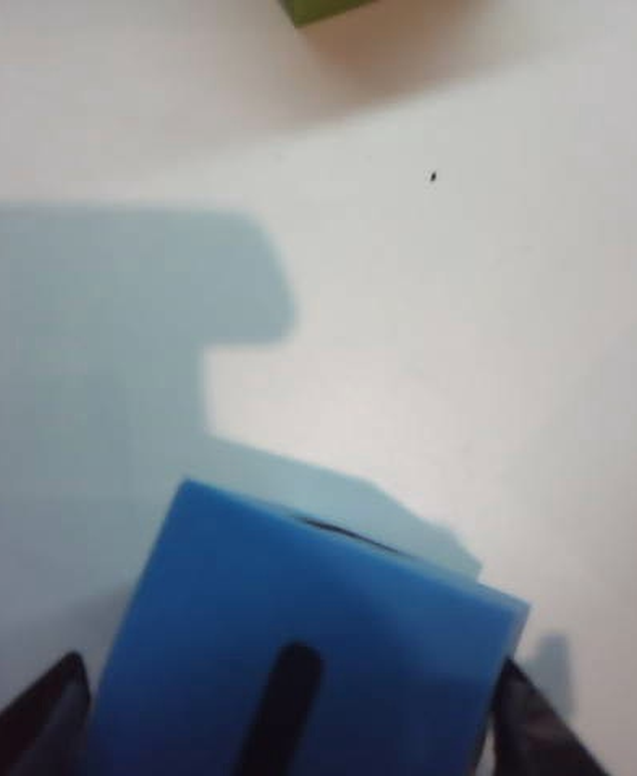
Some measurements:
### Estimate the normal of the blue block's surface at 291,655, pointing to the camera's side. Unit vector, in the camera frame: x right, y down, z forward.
[-0.19, -0.24, -0.95]

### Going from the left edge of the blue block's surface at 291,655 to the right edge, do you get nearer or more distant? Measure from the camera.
Nearer

